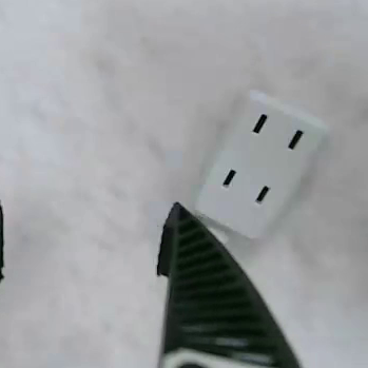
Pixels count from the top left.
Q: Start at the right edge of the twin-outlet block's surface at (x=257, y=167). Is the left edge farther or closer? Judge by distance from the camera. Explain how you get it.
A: Normal (right, down, forward): [0.11, 0.20, -0.97]
Result: closer
